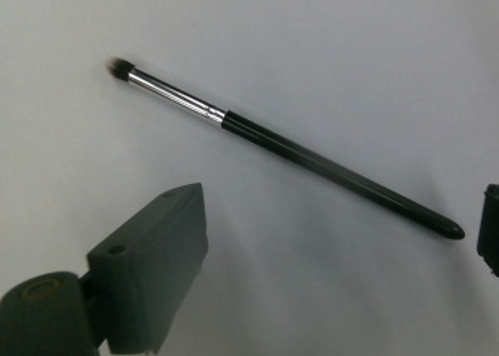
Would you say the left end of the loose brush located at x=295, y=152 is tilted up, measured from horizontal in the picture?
Yes
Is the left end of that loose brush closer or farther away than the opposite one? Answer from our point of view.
Farther away
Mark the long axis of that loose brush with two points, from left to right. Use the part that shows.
x=108, y=62 and x=464, y=235
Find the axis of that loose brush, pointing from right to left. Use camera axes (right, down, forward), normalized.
x=-0.88, y=-0.44, z=0.20
